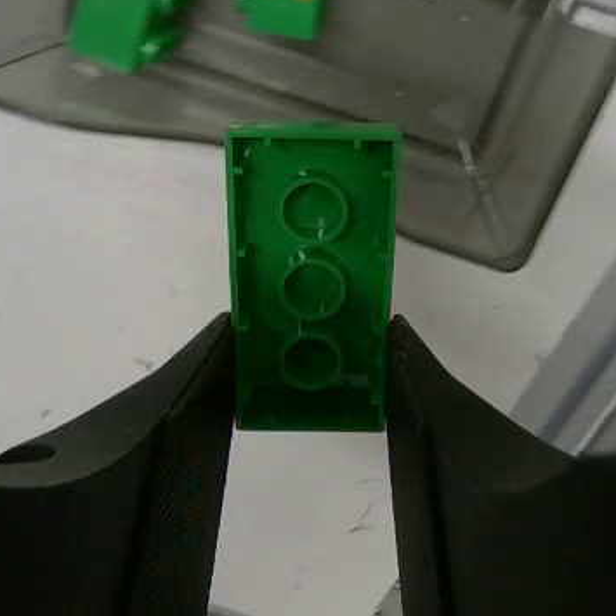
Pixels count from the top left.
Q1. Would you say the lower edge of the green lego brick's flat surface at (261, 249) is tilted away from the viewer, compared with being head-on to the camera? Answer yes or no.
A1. yes

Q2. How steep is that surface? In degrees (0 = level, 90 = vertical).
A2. 7°

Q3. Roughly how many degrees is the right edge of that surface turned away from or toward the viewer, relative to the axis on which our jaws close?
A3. away by 2°

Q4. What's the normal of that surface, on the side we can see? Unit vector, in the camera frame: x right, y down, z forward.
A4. x=0.00, y=0.43, z=-0.90

